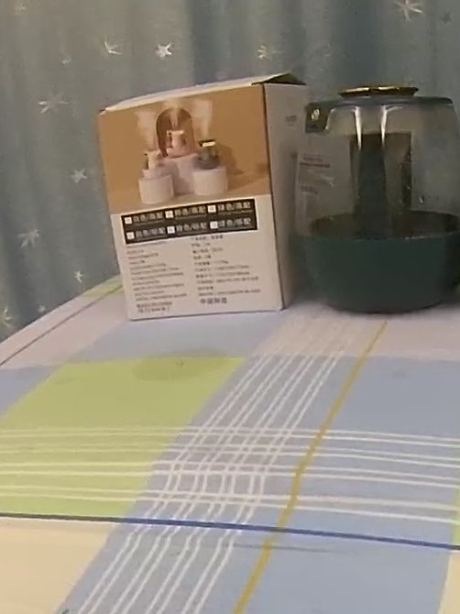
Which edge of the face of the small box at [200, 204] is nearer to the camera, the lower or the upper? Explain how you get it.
Normal (right, down, forward): x=-0.33, y=0.28, z=-0.90
Result: upper
